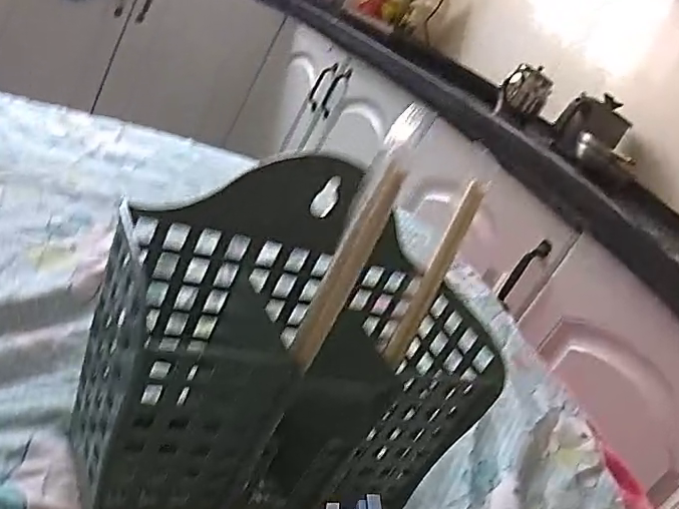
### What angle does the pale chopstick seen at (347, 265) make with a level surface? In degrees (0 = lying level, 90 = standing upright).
78°

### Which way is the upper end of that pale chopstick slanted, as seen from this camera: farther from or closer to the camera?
Closer to the camera

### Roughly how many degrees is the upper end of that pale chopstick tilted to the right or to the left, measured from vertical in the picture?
To the right by 27°

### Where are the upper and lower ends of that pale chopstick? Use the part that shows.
(400, 163) and (296, 367)

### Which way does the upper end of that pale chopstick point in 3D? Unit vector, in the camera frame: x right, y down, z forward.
x=0.37, y=-0.75, z=-0.54

